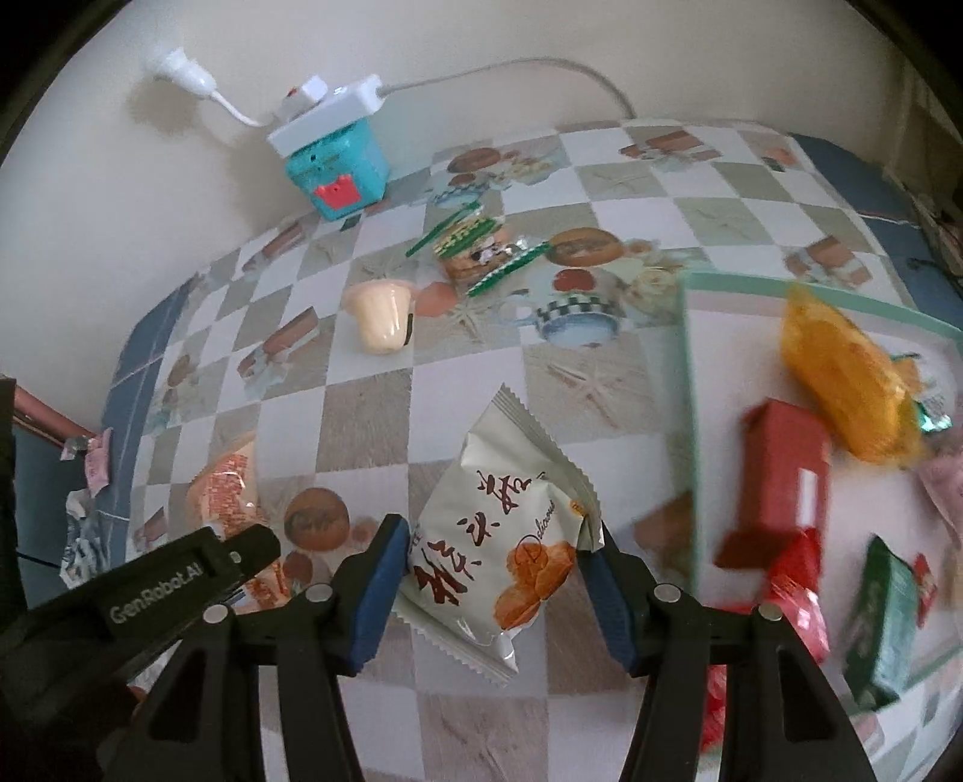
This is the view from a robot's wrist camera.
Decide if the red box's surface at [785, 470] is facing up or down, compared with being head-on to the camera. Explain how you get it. Normal (right, down, forward): (-0.26, -0.43, -0.87)
Result: up
